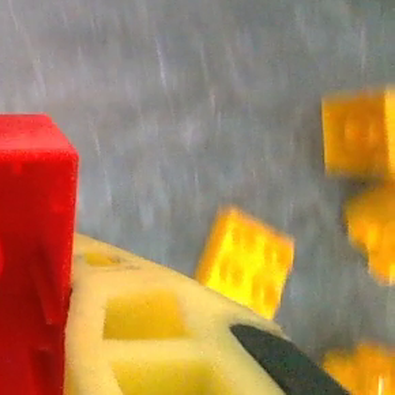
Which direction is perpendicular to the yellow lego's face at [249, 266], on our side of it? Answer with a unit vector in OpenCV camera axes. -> (0.55, 0.01, -0.84)
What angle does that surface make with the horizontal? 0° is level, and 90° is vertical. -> 2°
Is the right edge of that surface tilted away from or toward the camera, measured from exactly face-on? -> away
